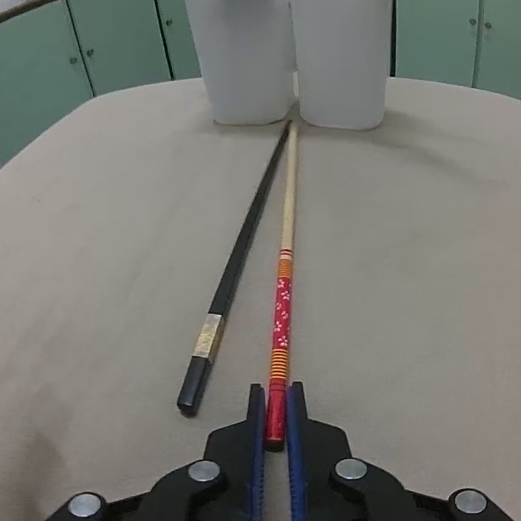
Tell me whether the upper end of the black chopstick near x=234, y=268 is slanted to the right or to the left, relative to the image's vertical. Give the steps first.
Ends: upper x=289, y=123; lower x=184, y=416
Result: To the right

